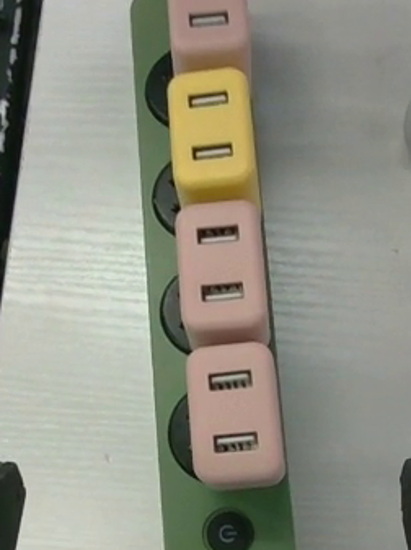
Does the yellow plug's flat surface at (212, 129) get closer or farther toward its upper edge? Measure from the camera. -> Farther
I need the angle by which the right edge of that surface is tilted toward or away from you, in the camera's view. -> Toward me by 6°
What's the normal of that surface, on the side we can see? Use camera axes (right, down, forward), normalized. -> (-0.10, -0.33, -0.94)
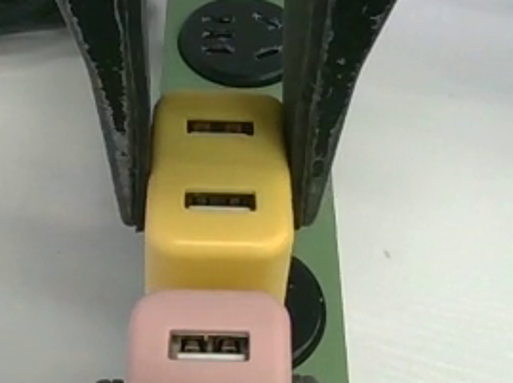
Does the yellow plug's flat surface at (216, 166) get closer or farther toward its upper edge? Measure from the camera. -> Farther
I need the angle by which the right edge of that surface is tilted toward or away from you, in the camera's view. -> Away from me by 2°
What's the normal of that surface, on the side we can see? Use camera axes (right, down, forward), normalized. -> (0.07, -0.62, -0.78)
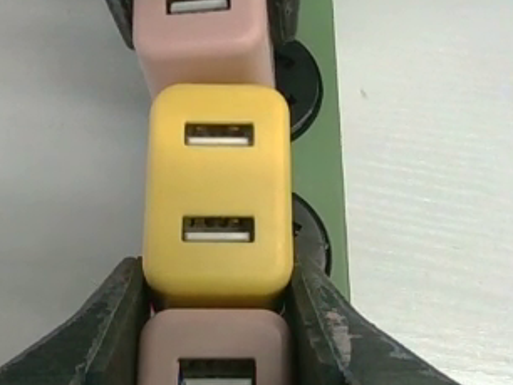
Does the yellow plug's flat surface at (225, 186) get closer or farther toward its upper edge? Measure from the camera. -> Farther
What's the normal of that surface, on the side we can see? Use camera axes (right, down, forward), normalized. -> (0.03, -0.38, -0.93)
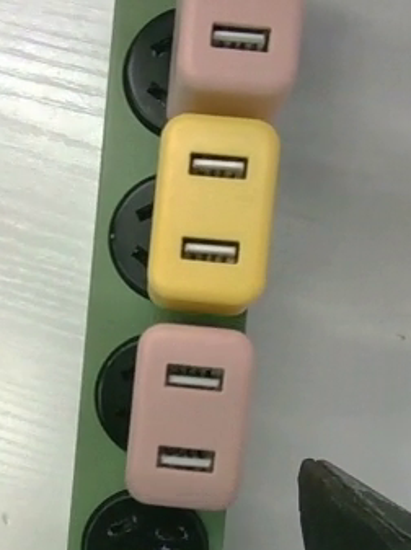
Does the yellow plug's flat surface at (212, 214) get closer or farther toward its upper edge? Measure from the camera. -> Farther
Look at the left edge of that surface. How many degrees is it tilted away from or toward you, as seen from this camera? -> Toward me by 3°
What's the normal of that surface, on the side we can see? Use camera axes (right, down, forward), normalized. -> (0.04, -0.09, -1.00)
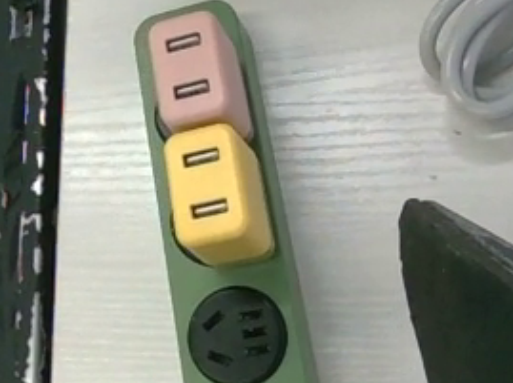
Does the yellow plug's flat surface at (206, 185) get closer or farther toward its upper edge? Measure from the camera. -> Farther
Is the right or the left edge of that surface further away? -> The left edge
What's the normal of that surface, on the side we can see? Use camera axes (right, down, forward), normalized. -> (-0.22, -0.24, -0.95)
